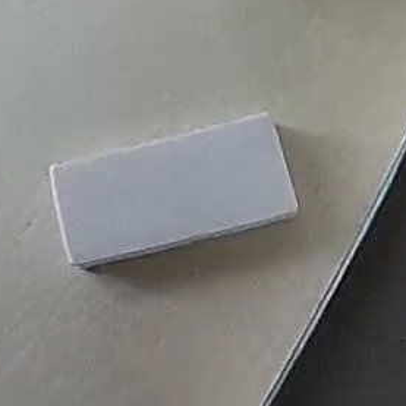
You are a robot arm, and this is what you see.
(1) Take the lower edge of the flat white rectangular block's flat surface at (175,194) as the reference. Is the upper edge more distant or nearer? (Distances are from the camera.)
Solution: More distant.
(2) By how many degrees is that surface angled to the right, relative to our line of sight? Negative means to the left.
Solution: -8
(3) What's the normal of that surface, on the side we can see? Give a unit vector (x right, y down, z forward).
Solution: (-0.11, -0.16, -0.98)
